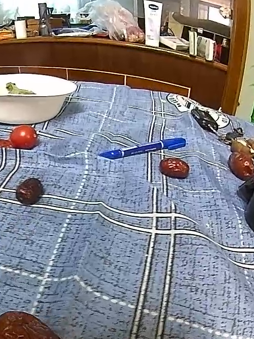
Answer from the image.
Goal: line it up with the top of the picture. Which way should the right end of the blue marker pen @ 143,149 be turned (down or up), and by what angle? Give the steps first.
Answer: Ends: right 186,141; left 99,158
Result: turn it 11 degrees down
